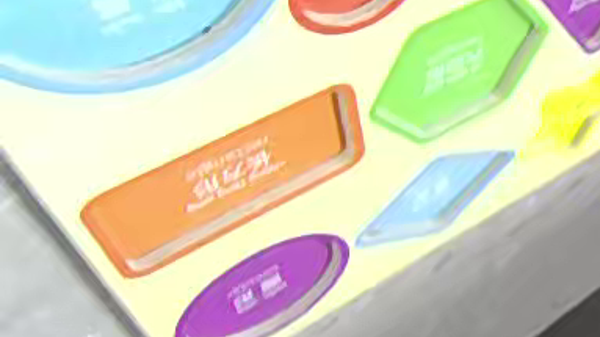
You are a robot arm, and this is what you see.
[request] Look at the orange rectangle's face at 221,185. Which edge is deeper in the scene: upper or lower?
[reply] the lower edge
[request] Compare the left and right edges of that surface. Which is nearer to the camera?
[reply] the left edge
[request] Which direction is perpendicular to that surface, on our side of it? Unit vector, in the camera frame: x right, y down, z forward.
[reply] [0.57, 0.67, -0.48]
